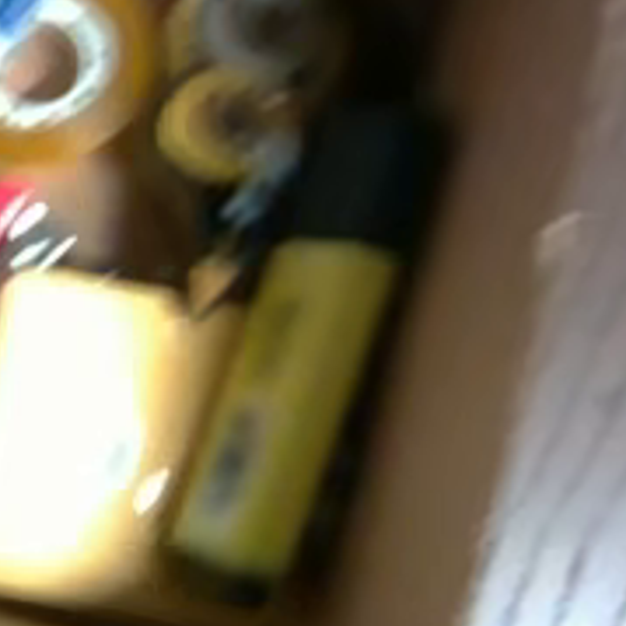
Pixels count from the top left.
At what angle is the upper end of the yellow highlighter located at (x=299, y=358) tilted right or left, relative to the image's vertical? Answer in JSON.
{"direction": "right", "degrees": 20}
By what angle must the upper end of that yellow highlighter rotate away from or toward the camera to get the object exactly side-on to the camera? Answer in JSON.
{"turn": "toward", "degrees": 5}
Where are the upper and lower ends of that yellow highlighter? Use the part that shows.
(x=390, y=106) and (x=214, y=593)
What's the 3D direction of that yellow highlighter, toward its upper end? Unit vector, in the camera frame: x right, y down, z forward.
(0.28, -0.95, 0.12)
